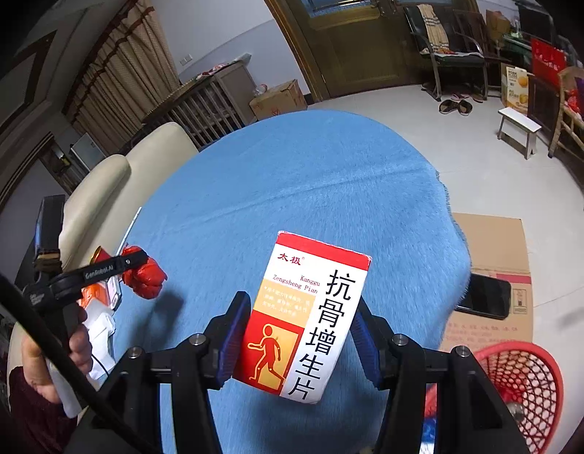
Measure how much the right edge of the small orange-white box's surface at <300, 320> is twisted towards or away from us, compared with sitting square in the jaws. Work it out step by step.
Normal (right, down, forward): x=-0.15, y=-0.25, z=-0.96
Line between the fingertips: x=1.00, y=0.00, z=-0.01
Result: Towards us by 8°
